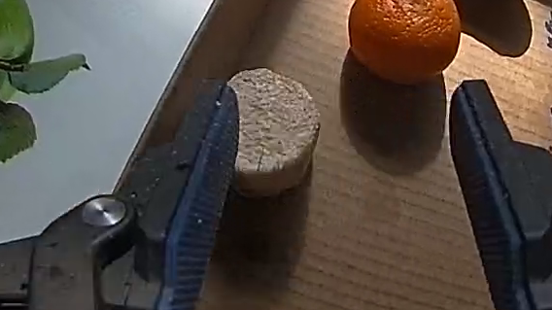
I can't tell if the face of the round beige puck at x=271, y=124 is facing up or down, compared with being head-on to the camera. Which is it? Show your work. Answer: Normal (right, down, forward): x=0.11, y=-0.34, z=-0.93
Result: Up.
